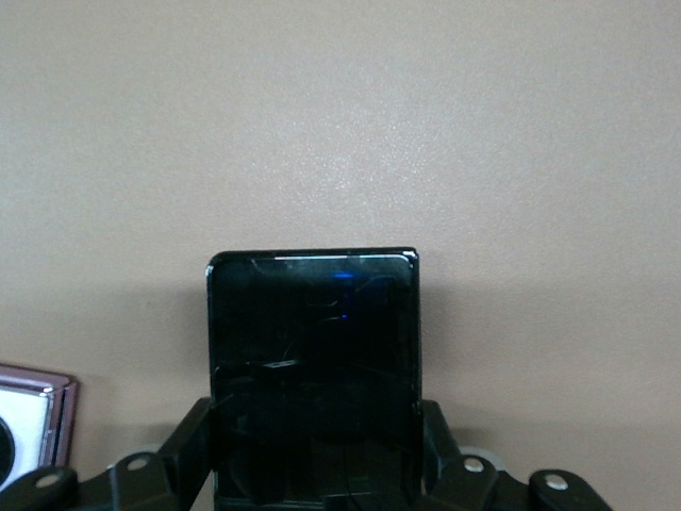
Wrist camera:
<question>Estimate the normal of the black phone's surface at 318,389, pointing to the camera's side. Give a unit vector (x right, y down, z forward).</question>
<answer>(-0.05, 0.01, -1.00)</answer>
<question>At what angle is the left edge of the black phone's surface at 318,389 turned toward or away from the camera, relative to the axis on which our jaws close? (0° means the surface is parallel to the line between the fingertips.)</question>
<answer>away by 2 deg</answer>
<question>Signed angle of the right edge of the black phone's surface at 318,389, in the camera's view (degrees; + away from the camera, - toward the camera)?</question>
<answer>-6</answer>
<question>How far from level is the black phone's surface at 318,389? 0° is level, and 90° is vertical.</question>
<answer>2 deg</answer>
